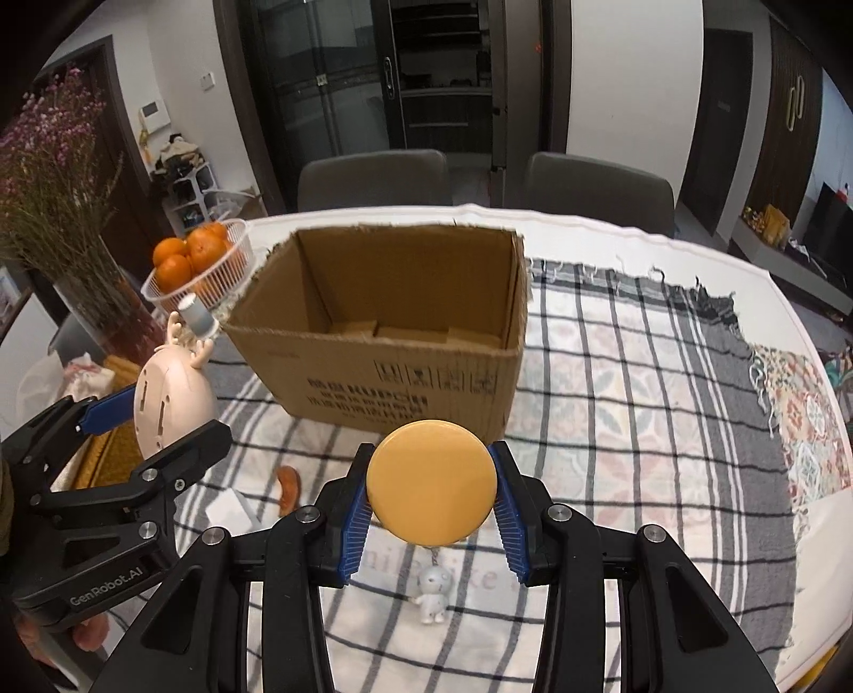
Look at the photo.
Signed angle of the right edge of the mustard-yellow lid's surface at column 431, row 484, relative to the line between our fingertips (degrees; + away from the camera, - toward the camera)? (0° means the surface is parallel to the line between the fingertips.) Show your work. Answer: Normal (right, down, forward): [-0.04, -0.33, -0.94]
Line between the fingertips: [1.00, 0.00, -0.01]
Result: -2
